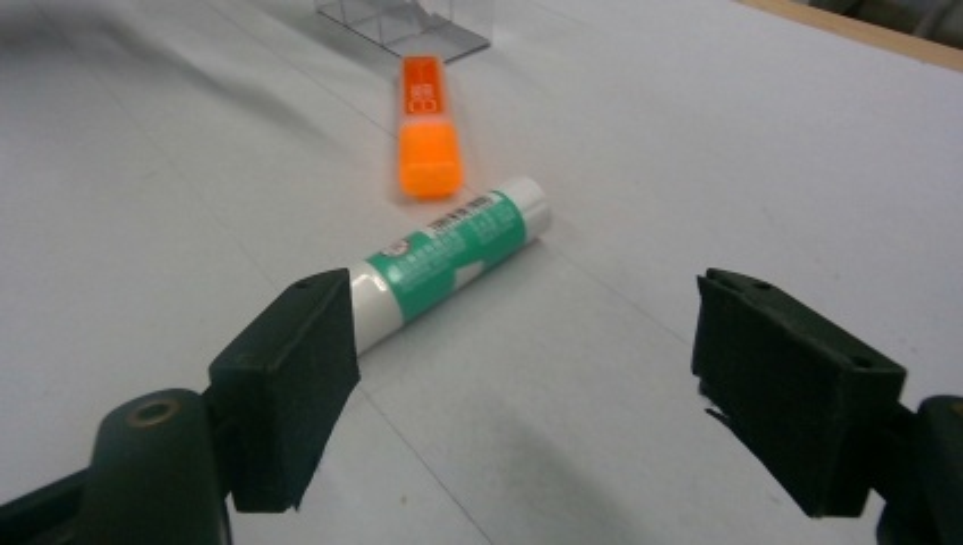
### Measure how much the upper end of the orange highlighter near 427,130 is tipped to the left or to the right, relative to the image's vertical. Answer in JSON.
{"direction": "left", "degrees": 6}

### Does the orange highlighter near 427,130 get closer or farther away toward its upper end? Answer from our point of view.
farther away

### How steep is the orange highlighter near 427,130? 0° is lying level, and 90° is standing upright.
1 degree

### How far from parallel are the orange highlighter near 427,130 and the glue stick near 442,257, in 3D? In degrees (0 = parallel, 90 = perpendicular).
57 degrees

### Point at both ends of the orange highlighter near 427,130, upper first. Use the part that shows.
419,57 and 434,197

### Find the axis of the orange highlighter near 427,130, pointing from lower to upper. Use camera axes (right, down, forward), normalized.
(-0.13, -0.75, 0.65)

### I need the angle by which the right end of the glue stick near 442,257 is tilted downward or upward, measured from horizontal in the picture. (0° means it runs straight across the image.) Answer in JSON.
{"direction": "up", "degrees": 33}

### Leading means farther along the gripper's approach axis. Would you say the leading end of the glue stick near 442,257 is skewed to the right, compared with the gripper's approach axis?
yes

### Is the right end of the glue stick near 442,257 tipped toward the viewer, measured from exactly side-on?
no

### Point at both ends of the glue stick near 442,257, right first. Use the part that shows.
543,193 and 338,323

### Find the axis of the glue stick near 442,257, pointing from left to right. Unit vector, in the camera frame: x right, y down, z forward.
(0.76, -0.52, 0.40)

